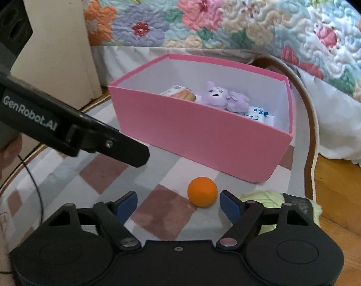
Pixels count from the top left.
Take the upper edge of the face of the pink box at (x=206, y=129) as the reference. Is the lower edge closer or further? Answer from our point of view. Further.
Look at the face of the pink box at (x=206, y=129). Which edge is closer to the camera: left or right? Right.
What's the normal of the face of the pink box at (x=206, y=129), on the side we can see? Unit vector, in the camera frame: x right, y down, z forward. [-0.47, 0.65, -0.59]
